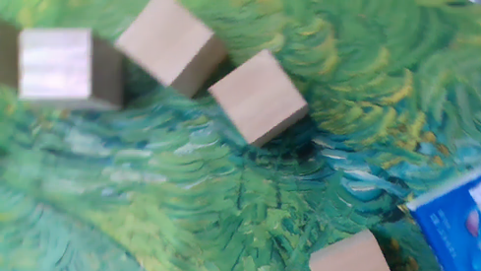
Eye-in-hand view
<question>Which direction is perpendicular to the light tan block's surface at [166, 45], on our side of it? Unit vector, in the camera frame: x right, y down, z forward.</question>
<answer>x=-0.20, y=-0.11, z=-0.97</answer>
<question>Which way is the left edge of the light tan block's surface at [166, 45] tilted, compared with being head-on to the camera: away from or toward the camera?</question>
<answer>Away from the camera.</answer>
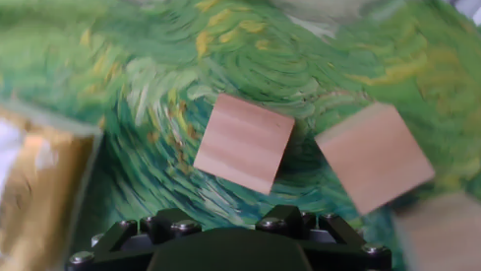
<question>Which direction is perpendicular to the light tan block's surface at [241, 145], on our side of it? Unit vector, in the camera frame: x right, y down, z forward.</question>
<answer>x=-0.17, y=0.09, z=-0.98</answer>
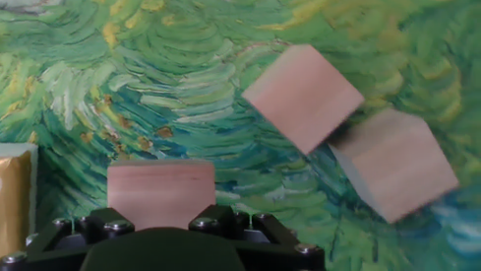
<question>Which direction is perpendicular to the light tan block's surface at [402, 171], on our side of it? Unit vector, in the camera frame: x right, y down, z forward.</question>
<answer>x=0.13, y=0.19, z=-0.97</answer>
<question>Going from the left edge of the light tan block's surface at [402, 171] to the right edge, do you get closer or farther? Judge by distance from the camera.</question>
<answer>Farther.</answer>
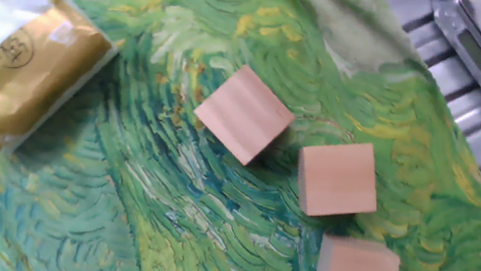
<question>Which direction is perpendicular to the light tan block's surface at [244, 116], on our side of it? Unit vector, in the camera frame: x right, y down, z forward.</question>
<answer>x=-0.04, y=-0.09, z=-1.00</answer>
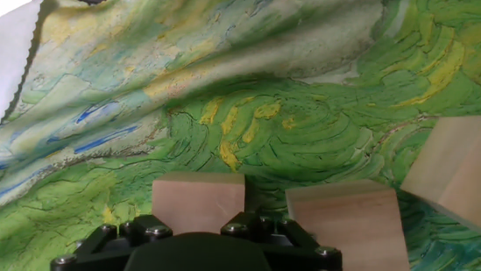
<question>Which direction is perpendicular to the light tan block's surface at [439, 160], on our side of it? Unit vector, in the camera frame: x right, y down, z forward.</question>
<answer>x=-0.87, y=-0.49, z=0.00</answer>
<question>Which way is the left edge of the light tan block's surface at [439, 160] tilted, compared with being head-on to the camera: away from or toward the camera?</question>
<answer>Away from the camera.</answer>
